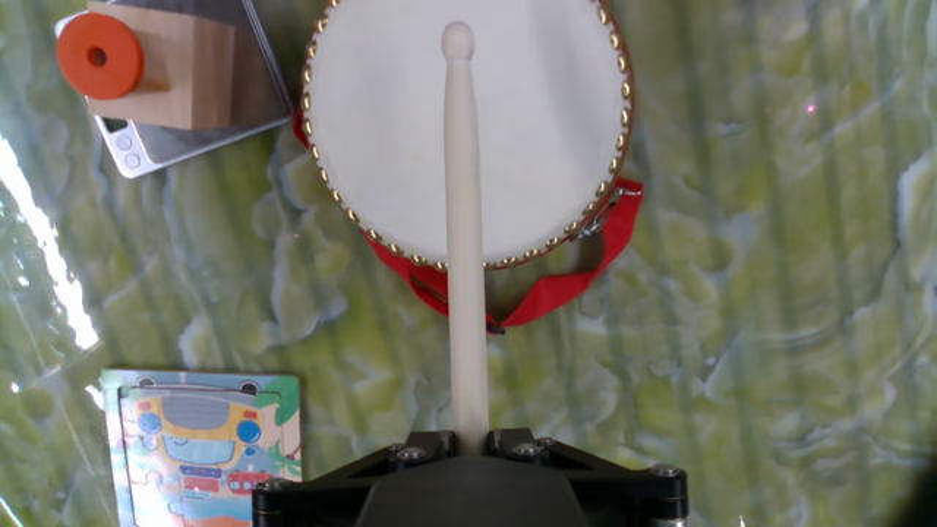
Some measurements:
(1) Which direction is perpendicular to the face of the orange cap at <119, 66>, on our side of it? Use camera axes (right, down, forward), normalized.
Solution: (0.01, 0.25, -0.97)
